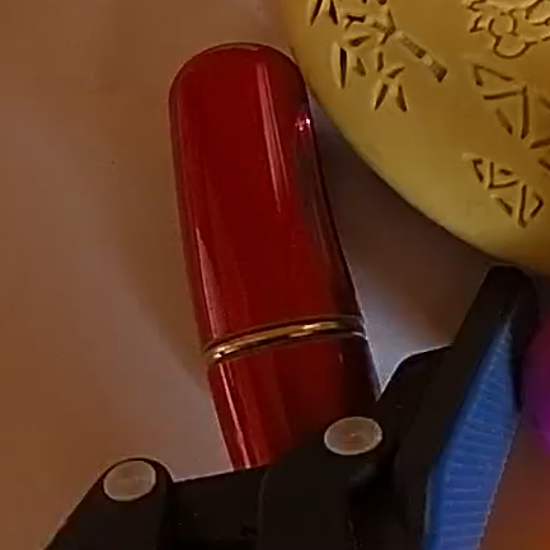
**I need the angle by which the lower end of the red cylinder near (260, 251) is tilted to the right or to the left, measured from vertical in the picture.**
To the right by 12°

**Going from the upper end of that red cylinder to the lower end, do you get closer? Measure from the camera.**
Yep

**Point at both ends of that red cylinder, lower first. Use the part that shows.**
(313, 454) and (229, 44)

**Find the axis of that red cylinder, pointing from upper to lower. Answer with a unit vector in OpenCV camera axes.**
x=0.20, y=0.95, z=-0.23

